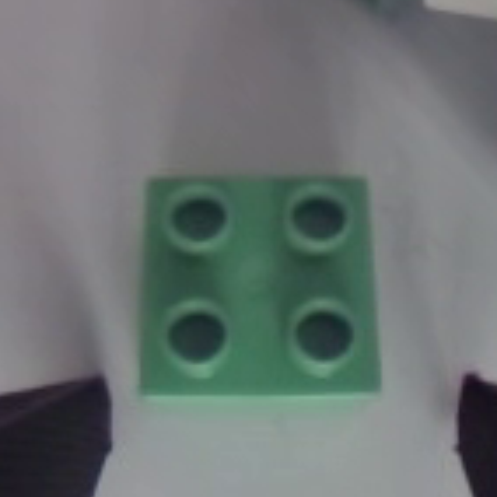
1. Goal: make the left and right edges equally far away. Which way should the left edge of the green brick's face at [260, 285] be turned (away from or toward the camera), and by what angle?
0°
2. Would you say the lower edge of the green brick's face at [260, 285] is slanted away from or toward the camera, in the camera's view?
toward the camera
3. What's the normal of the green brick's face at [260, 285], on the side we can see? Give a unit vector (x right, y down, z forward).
x=-0.02, y=-0.33, z=-0.94
